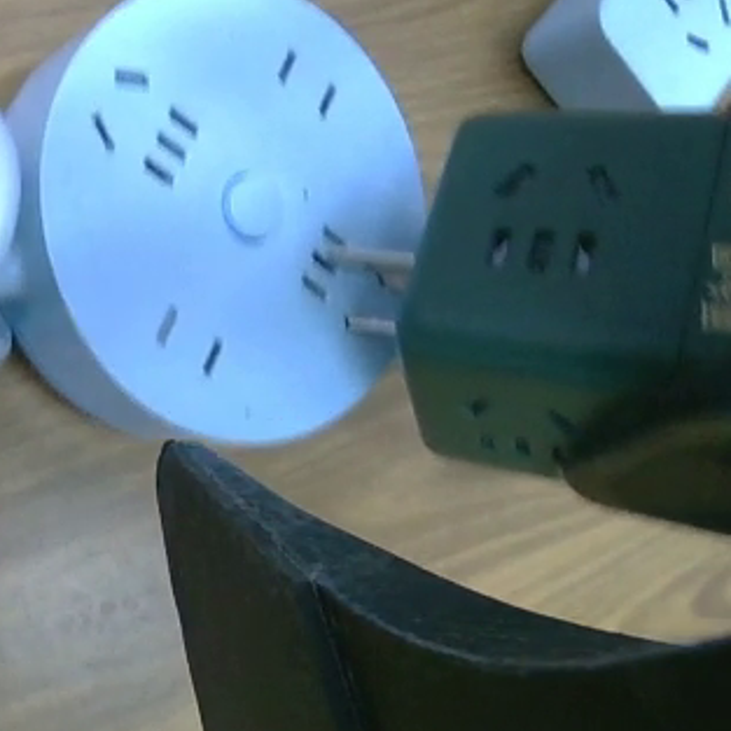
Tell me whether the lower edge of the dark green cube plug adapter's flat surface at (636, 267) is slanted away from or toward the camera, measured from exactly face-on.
Toward.
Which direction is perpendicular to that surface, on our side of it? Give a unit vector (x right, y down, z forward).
(-0.18, -0.47, -0.87)
